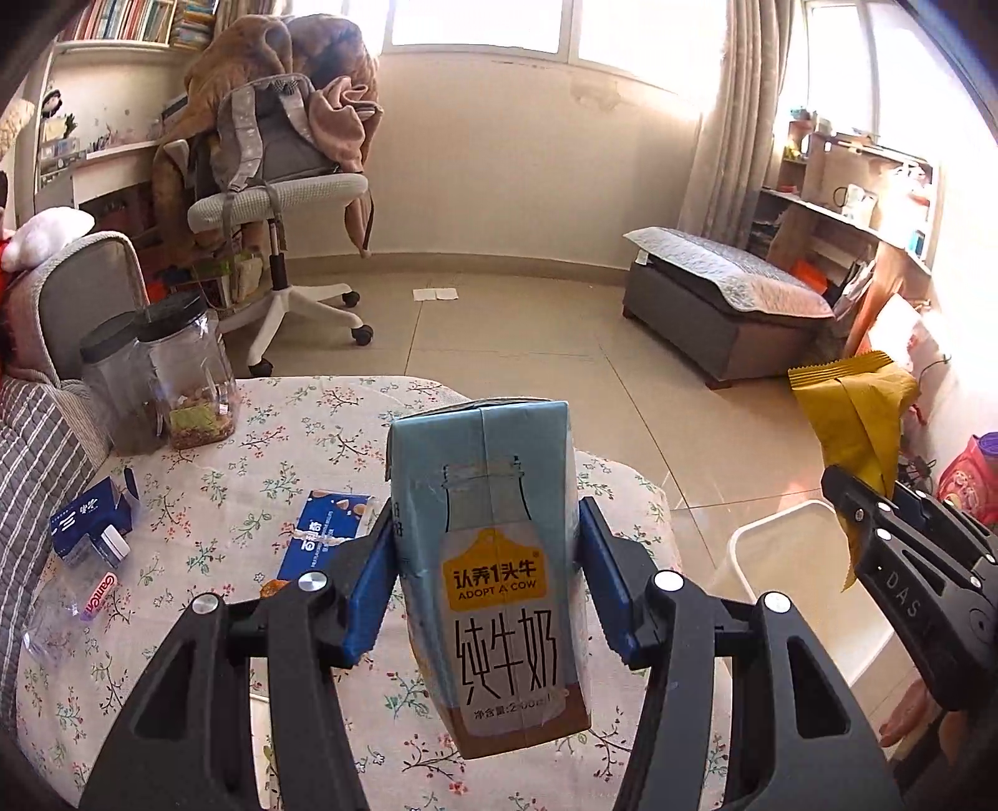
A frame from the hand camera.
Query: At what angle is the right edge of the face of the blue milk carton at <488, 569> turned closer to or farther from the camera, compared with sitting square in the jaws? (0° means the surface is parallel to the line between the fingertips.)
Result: 7 deg farther from the camera
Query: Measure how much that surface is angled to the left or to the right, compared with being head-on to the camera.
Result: 7 deg to the right
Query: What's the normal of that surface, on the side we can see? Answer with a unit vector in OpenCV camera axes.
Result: (0.15, -0.12, -0.98)
